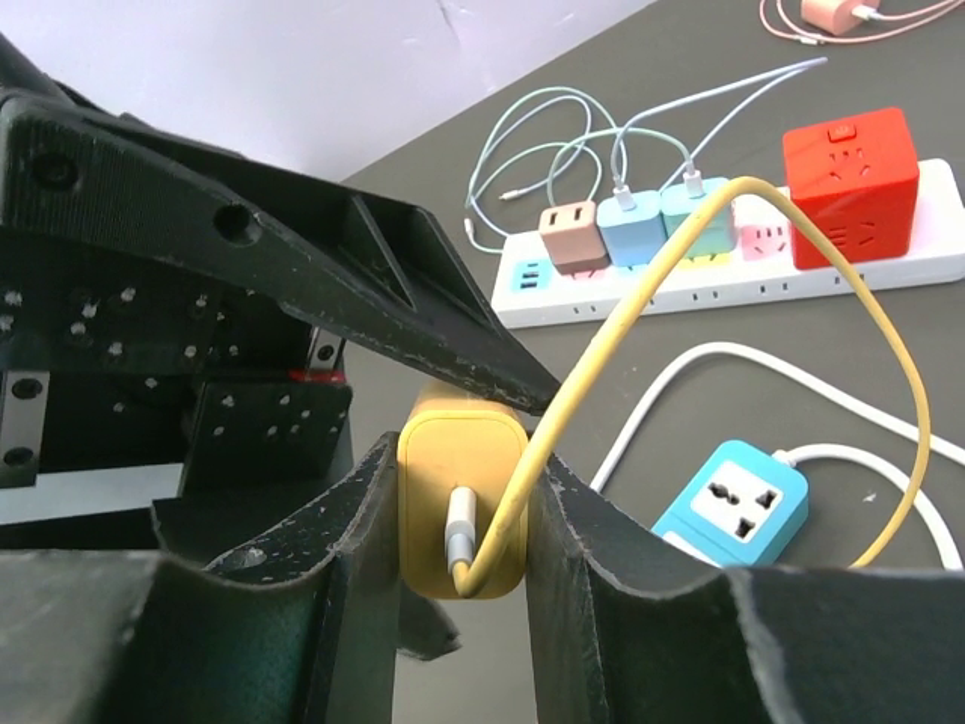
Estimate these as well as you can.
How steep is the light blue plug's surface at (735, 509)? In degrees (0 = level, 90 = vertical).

3 deg

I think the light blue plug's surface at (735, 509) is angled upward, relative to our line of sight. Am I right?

yes

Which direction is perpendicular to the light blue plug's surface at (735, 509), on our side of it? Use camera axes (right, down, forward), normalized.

[-0.37, -0.58, -0.73]

